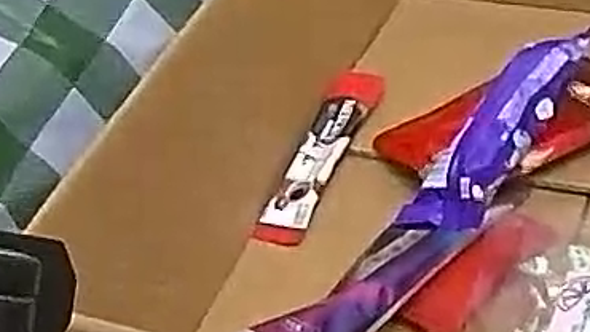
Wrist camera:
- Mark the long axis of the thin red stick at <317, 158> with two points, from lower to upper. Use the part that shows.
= <269, 250> and <367, 67>
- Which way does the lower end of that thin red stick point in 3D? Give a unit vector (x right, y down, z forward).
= x=-0.39, y=0.69, z=-0.61
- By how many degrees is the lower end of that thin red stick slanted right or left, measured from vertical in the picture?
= 28° left
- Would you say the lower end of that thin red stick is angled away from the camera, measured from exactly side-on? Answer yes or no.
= No
